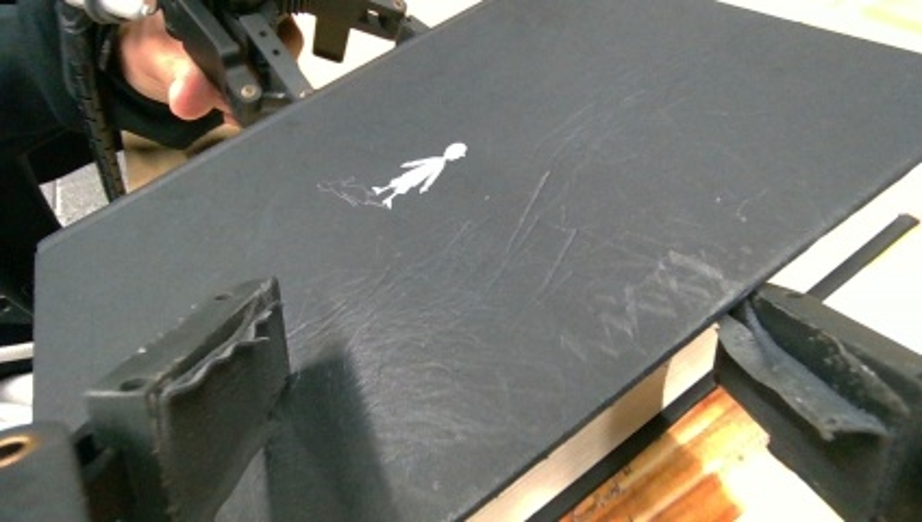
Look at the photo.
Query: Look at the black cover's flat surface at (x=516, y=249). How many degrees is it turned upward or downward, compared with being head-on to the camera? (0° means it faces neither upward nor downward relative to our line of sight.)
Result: 37° upward
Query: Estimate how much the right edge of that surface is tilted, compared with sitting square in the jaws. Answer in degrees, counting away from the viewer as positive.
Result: -13
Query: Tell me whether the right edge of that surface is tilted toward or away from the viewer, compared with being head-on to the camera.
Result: toward the viewer
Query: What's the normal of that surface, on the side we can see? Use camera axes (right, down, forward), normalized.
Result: [-0.21, -0.58, -0.79]
